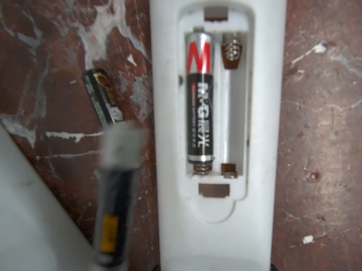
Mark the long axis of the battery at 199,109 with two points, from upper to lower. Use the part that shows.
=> 198,31 and 200,174
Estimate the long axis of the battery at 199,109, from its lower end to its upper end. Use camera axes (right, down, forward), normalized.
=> (-0.02, -1.00, -0.02)
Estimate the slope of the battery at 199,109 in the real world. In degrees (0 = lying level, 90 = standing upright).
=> 0 deg.
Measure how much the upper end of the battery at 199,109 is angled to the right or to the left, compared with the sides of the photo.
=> 1 deg left.
